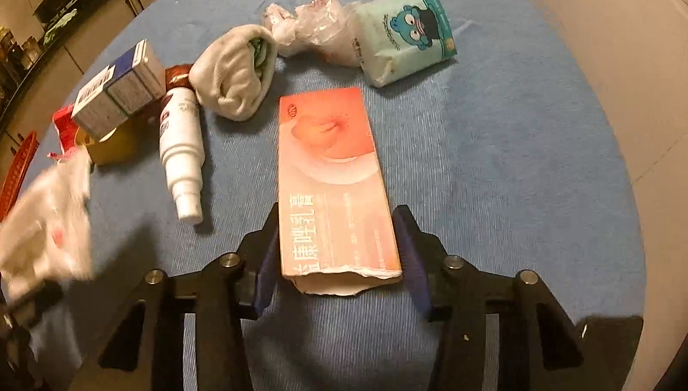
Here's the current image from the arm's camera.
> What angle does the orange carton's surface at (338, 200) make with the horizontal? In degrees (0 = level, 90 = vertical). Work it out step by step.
Normal (right, down, forward): (0.01, -0.43, -0.90)
Up: (-0.08, -0.39, -0.92)
Result: 6°
